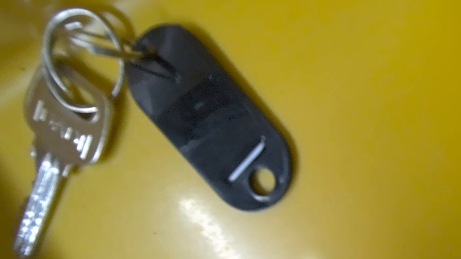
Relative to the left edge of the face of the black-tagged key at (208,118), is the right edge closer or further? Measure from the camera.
closer
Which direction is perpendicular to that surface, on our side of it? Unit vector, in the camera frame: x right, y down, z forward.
(-0.45, -0.08, -0.89)
